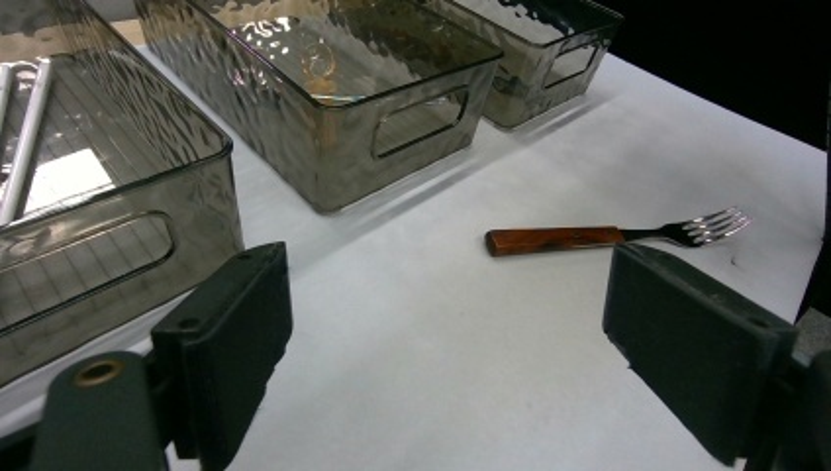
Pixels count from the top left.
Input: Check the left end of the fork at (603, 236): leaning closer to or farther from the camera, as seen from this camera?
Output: Closer
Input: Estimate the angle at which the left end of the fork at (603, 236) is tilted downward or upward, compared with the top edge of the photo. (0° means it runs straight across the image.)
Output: 3° down
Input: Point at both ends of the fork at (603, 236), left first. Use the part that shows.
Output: (485, 243) and (750, 229)
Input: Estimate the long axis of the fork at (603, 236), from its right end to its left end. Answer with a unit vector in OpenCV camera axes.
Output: [-0.95, 0.04, -0.32]
